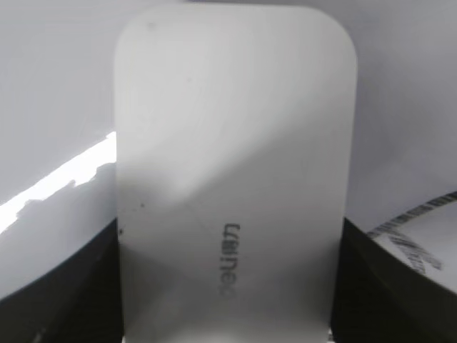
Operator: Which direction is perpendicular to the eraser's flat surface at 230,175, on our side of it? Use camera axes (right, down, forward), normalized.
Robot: (0.03, 0.22, -0.98)
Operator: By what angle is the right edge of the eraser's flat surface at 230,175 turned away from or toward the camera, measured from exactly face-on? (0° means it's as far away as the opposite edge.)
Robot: away by 2°
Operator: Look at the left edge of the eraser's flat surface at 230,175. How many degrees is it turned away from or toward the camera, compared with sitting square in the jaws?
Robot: 0°
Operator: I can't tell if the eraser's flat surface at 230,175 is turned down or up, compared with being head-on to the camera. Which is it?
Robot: down
